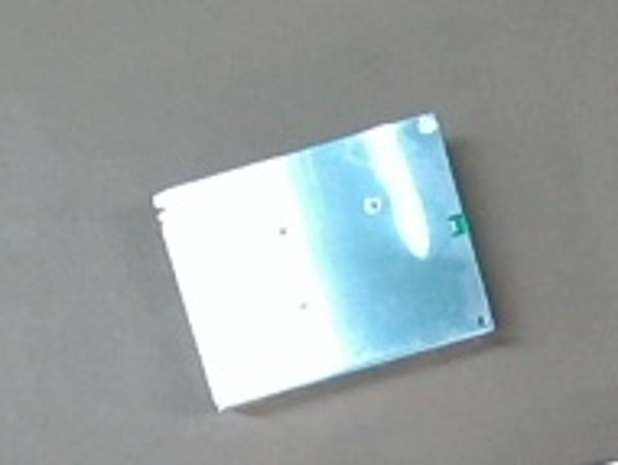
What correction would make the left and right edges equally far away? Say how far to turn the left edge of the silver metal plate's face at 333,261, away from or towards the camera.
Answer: turn it towards the camera by 4 deg
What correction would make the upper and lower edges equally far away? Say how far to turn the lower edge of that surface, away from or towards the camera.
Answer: turn it away from the camera by 7 deg
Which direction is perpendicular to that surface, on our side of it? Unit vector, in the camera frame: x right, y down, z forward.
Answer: [-0.10, -0.14, -0.99]
